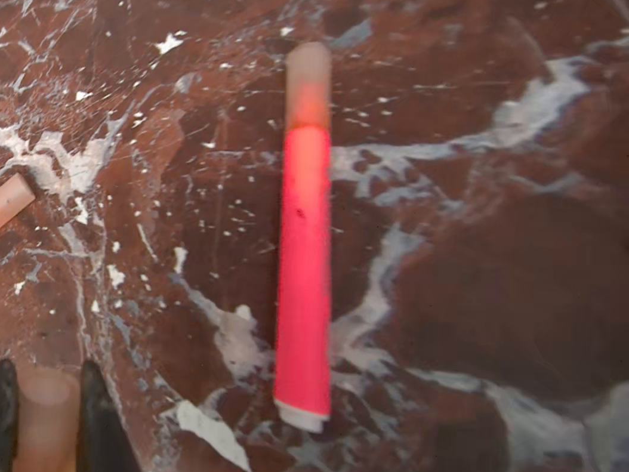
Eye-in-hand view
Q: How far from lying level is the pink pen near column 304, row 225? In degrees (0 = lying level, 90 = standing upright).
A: 0 deg
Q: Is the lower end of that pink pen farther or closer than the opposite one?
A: closer
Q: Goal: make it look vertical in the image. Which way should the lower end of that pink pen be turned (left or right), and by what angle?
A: turn it right by 2 deg
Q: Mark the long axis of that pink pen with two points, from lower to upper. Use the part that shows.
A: column 298, row 427 and column 309, row 42
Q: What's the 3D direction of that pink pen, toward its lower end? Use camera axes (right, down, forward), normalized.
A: [-0.07, 0.98, -0.20]
